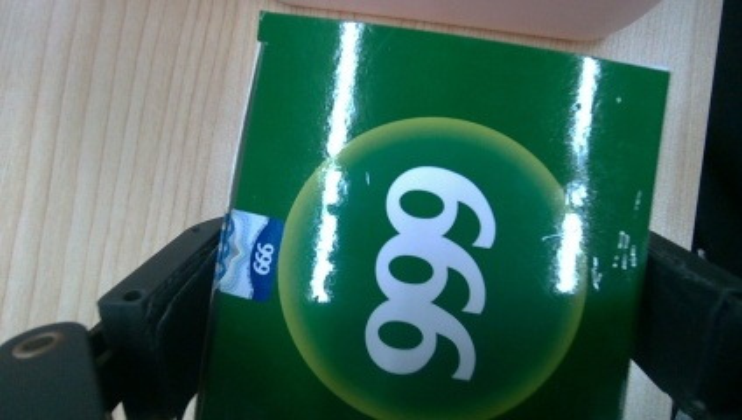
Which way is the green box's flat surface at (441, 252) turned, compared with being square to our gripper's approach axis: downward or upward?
upward

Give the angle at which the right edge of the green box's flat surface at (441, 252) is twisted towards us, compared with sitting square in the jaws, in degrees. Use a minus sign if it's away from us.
1

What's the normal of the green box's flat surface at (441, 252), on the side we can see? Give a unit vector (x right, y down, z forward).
[-0.02, -0.03, -1.00]

